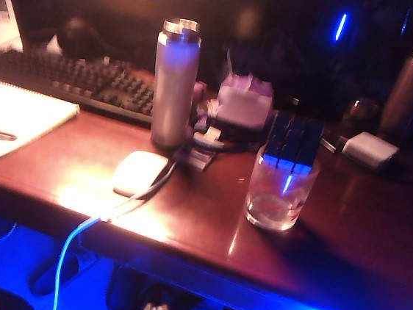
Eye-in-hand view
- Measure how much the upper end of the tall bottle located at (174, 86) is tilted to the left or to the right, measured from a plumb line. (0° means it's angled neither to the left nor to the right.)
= 0°
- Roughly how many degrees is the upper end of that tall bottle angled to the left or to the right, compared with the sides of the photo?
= To the right by 7°
